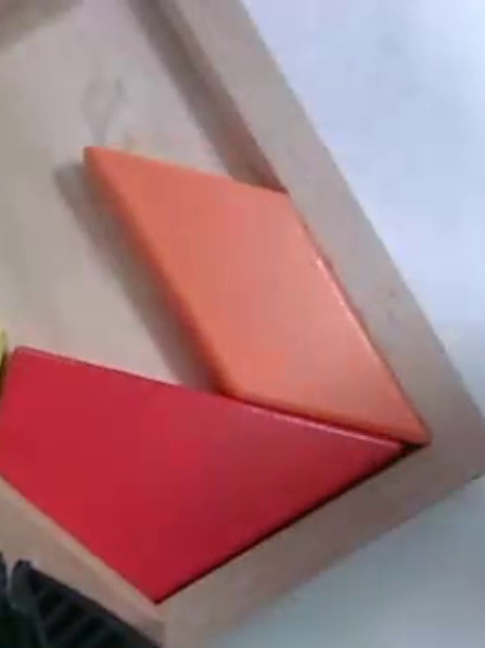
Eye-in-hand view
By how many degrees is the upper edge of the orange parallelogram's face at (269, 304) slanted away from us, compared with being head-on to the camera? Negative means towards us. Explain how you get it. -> Normal (right, down, forward): (0.28, -0.13, -0.95)
Result: 9
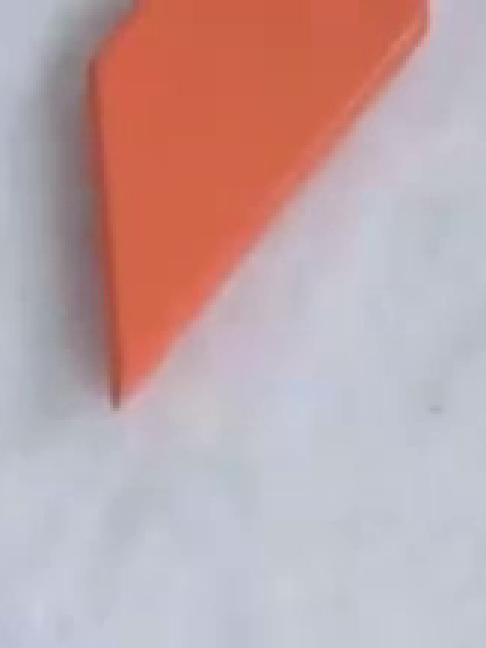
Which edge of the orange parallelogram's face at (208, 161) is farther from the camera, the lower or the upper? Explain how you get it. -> Normal (right, down, forward): (0.09, -0.18, -0.98)
Result: the upper edge
